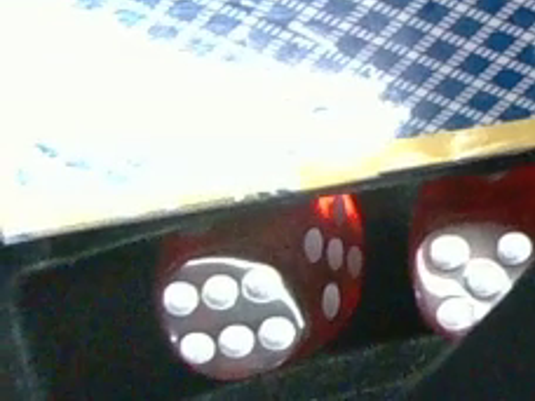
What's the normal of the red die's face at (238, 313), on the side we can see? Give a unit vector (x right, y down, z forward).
[-0.38, 0.48, -0.79]
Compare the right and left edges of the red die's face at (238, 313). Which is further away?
Left
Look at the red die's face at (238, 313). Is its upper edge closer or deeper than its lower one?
Closer
